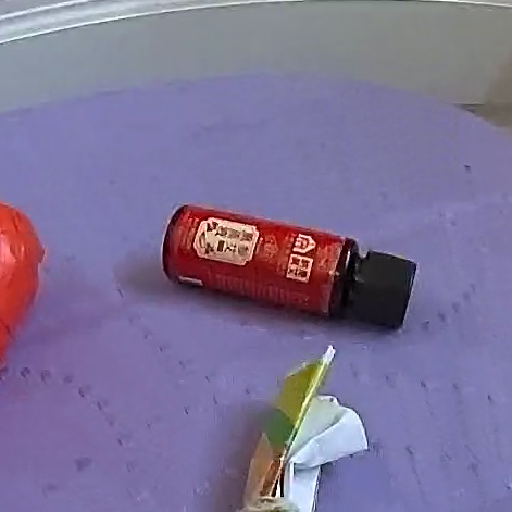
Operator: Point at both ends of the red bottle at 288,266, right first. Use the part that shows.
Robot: 408,302 and 165,236
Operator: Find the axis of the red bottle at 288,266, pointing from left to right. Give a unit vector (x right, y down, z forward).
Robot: [0.95, 0.25, -0.20]
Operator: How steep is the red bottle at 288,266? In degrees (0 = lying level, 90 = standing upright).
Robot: 5 degrees
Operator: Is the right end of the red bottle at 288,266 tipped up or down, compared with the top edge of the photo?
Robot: down
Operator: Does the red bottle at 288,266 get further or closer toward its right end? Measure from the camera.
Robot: closer
